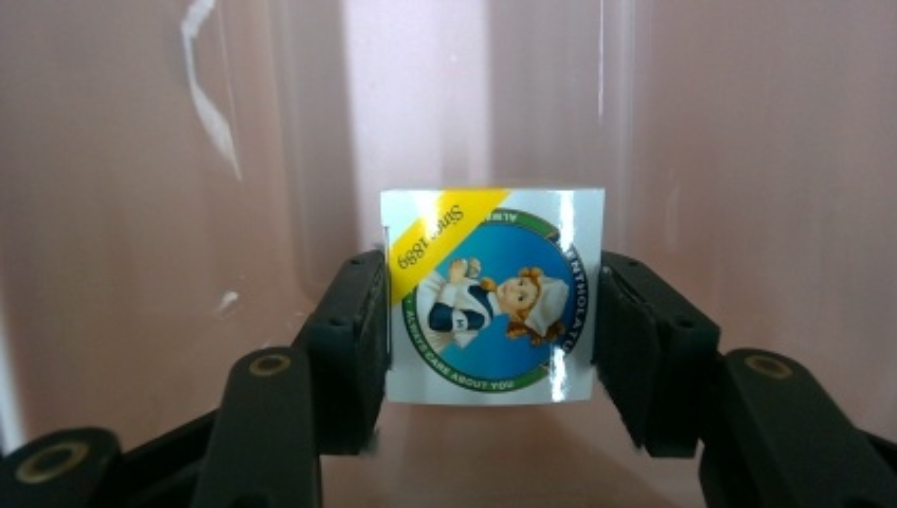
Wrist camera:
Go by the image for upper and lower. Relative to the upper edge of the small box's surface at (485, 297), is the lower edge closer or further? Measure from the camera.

further

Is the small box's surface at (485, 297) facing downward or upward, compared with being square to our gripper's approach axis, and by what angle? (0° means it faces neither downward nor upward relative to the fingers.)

up by 13 deg

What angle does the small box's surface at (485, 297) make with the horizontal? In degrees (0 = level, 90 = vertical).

8 deg

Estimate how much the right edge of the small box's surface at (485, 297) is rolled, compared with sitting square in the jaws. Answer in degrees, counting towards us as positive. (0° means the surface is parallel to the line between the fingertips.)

2

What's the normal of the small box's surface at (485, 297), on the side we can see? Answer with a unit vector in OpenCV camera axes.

x=-0.03, y=0.09, z=-1.00

